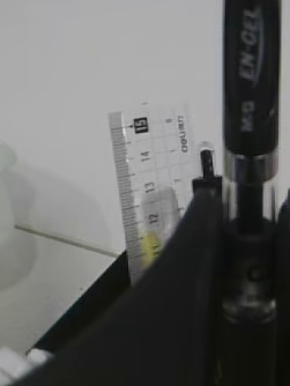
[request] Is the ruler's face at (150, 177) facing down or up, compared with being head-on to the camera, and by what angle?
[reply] down by 2°
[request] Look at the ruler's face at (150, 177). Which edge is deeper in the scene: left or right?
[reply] right
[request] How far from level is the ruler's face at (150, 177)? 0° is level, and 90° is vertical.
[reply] 63°
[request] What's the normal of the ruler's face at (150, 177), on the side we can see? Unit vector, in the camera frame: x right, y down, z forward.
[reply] (0.44, 0.06, -0.90)
